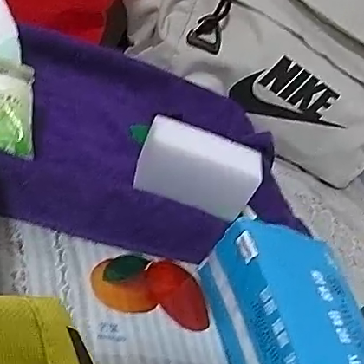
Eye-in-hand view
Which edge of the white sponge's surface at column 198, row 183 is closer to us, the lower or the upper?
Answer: Upper
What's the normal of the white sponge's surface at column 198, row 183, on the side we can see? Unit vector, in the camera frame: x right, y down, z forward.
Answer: [-0.05, 0.62, -0.78]
